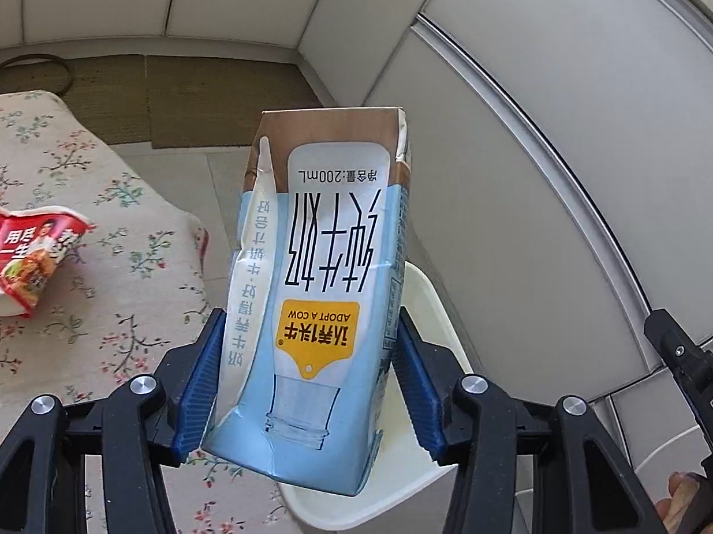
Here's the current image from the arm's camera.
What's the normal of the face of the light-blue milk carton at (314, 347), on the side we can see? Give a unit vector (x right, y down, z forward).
(-0.28, -0.24, -0.93)
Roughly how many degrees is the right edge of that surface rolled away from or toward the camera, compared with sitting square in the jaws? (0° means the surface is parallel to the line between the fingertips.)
24 degrees toward
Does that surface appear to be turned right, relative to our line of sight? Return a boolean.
False
